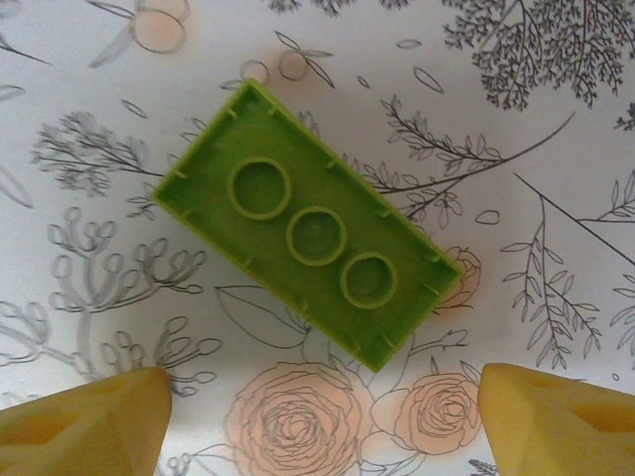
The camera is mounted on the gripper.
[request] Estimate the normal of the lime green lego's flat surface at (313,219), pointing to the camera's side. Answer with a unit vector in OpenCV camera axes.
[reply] [0.15, 0.14, -0.98]
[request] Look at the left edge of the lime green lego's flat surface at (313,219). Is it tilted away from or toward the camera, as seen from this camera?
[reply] Toward.
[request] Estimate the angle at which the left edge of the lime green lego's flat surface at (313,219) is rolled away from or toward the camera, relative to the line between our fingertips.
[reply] Toward by 9°.
